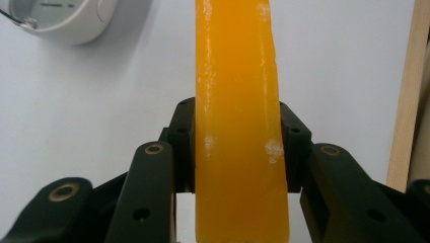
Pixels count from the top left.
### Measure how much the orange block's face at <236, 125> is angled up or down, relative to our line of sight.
up by 12 deg

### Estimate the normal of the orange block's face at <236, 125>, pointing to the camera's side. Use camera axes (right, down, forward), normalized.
x=0.00, y=-0.23, z=-0.97

